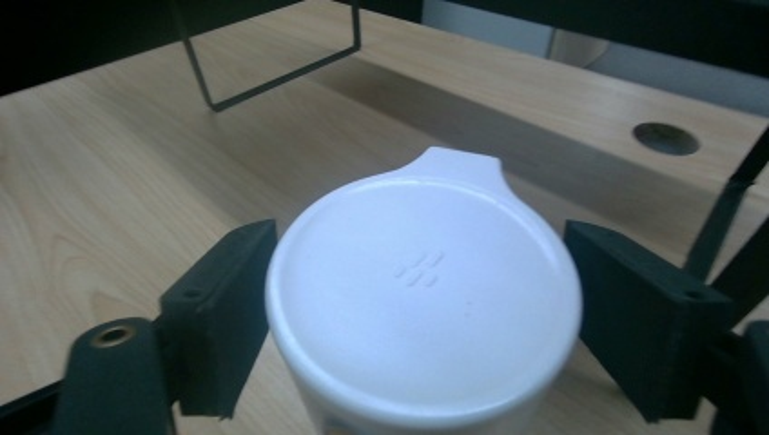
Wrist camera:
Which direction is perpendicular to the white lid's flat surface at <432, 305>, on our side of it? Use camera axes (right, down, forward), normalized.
[-0.02, -0.68, -0.74]

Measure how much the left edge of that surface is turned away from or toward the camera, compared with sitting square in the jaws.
2 degrees away from the camera

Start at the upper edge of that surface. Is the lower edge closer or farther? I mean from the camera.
closer

